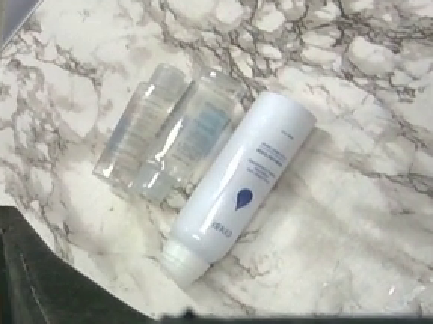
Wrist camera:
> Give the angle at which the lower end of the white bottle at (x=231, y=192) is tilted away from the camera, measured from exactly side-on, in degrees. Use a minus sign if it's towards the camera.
-4
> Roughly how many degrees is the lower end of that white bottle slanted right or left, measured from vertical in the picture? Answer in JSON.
{"direction": "left", "degrees": 34}
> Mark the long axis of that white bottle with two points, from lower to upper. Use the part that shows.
(x=172, y=280) and (x=292, y=100)
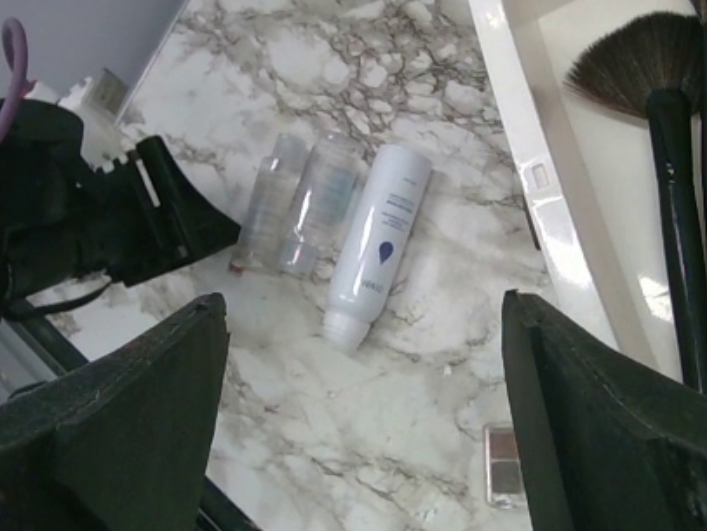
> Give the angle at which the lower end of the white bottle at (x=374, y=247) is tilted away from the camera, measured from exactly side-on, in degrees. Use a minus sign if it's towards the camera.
-5
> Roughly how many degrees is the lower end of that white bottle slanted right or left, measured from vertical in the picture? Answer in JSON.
{"direction": "left", "degrees": 19}
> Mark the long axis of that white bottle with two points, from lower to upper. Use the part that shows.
(x=339, y=347) and (x=408, y=148)
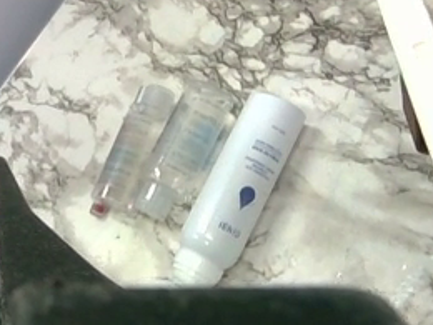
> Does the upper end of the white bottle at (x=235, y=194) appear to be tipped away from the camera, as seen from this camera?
yes
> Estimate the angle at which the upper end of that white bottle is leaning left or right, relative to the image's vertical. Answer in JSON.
{"direction": "right", "degrees": 27}
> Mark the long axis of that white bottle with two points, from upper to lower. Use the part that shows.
(x=282, y=99) and (x=187, y=288)
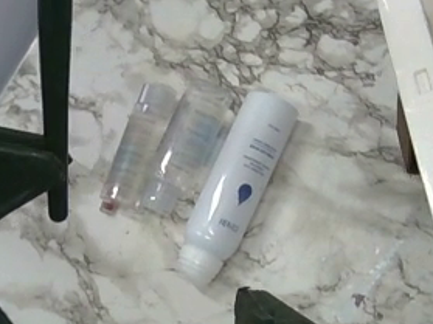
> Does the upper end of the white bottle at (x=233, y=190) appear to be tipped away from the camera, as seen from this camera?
yes
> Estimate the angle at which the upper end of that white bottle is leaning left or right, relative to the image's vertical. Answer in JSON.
{"direction": "right", "degrees": 24}
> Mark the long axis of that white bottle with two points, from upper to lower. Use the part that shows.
(x=275, y=94) and (x=191, y=282)
